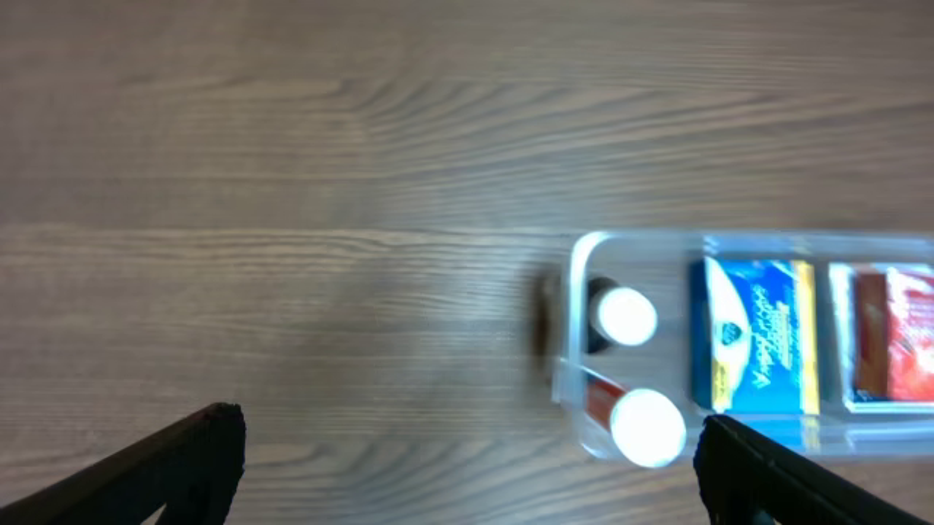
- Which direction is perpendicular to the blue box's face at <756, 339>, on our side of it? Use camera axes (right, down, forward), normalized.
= (0.08, -0.11, -0.99)
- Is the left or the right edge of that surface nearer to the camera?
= the left edge
